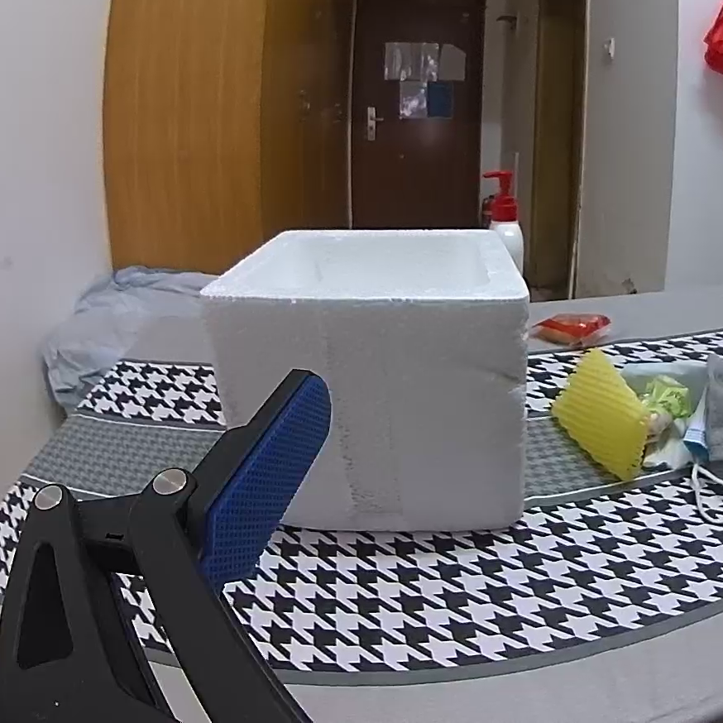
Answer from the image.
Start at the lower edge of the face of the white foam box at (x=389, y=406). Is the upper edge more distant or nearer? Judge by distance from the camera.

nearer

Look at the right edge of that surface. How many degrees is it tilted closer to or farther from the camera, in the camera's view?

3 deg closer

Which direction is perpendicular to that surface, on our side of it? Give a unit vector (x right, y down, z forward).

(-0.11, 0.43, -0.90)

